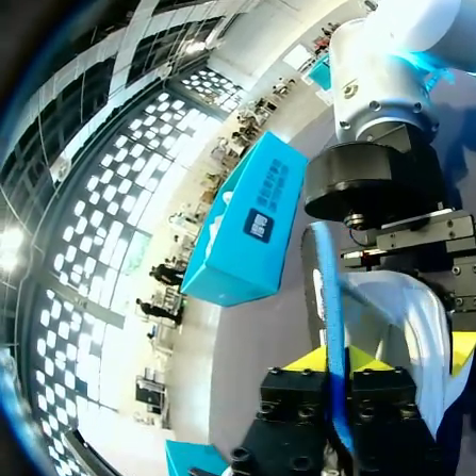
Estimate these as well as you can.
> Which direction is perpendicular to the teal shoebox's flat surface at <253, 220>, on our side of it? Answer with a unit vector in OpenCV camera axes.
(0.37, -0.34, -0.86)
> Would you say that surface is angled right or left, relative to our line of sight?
right
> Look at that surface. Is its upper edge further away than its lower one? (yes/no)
yes
